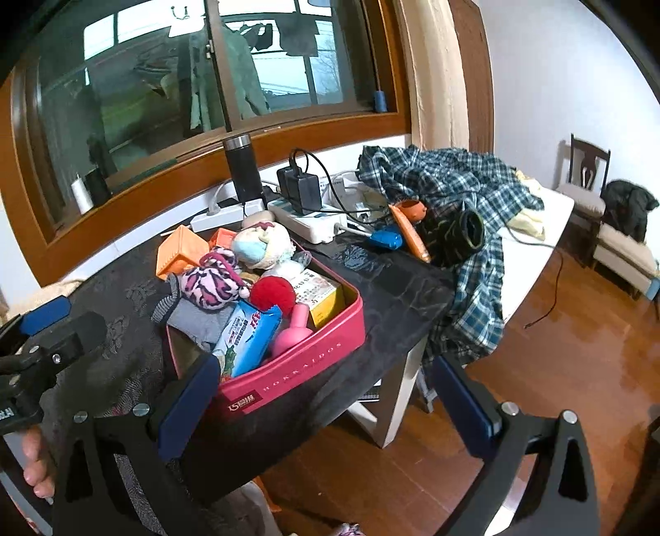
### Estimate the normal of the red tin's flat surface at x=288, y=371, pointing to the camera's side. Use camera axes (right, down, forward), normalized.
(0.56, 0.48, -0.67)

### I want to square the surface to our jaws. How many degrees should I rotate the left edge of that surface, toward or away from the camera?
Turn it away from the camera by 33°.

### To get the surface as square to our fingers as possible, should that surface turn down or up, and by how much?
Turn it up by 23°.

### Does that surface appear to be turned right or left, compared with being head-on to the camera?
Right.

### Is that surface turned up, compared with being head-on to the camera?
No.

